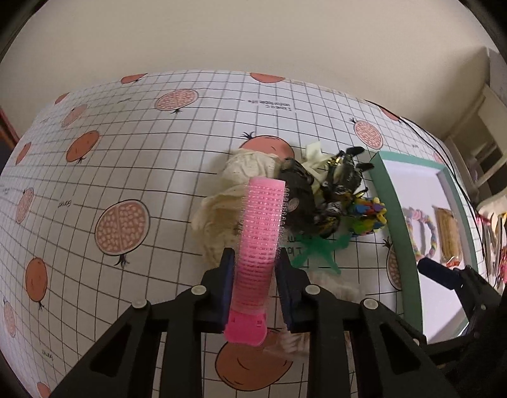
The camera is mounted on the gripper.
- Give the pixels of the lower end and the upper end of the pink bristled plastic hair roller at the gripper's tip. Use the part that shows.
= column 243, row 344 and column 267, row 177
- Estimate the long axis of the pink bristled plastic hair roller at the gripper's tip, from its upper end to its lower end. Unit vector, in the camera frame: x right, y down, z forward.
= x=-0.13, y=0.99, z=-0.04
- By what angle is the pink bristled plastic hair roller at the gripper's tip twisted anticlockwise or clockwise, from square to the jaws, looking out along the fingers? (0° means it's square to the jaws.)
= Clockwise by 8 deg
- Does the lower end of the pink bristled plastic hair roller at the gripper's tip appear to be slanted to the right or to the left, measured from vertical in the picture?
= To the left
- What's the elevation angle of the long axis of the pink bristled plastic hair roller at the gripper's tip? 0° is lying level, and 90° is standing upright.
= 26 deg
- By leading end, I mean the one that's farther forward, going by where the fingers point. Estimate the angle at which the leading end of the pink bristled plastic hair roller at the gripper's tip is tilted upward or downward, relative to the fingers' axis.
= Upward by 74 deg
